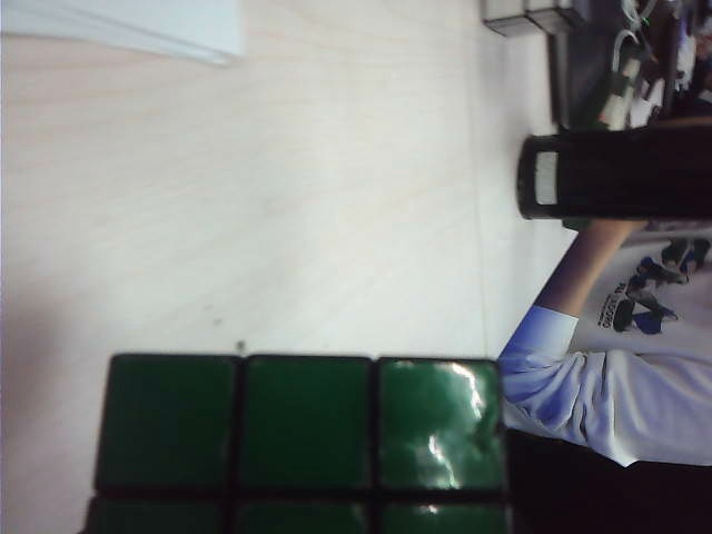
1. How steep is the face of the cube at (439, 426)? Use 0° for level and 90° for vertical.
55 degrees
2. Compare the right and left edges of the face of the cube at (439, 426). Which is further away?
The right edge
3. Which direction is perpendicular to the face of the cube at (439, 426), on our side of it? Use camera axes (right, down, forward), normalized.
x=0.07, y=-0.24, z=-0.97
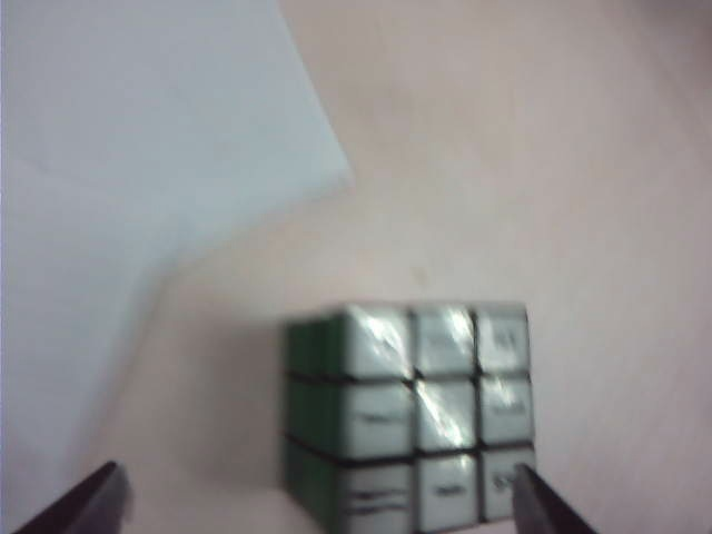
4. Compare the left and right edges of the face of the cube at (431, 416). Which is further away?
The right edge
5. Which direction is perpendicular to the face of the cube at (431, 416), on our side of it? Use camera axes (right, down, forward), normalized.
x=0.37, y=-0.18, z=-0.91
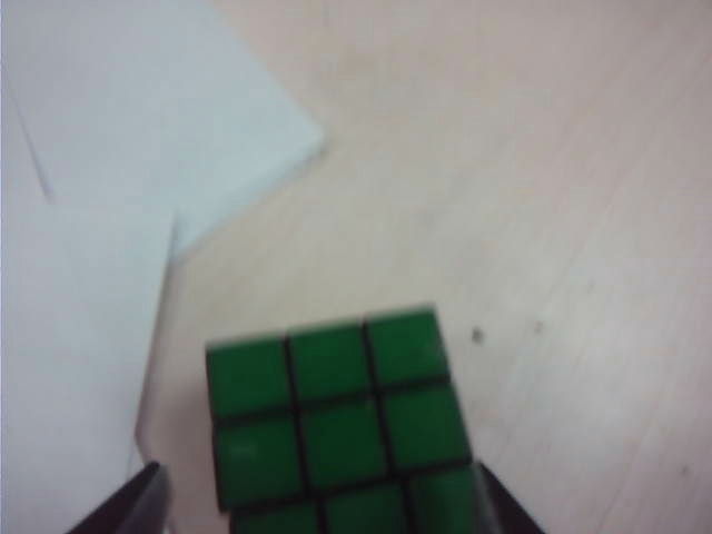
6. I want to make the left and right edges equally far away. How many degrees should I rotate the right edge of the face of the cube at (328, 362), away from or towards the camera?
0 degrees
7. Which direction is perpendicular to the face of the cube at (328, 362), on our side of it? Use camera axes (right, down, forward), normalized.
x=0.06, y=-0.35, z=-0.93
